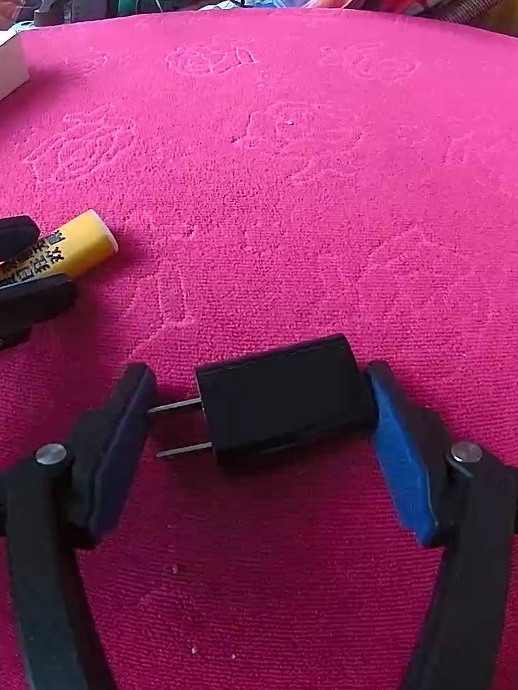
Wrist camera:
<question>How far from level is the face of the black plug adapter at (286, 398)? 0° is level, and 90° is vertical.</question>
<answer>1 deg</answer>
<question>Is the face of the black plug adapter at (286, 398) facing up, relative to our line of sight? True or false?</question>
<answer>True</answer>
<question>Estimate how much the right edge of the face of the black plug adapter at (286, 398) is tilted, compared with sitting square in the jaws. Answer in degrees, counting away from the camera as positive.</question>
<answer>-2</answer>
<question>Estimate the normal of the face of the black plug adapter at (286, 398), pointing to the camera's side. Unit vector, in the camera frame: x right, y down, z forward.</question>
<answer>(-0.03, -0.44, -0.90)</answer>
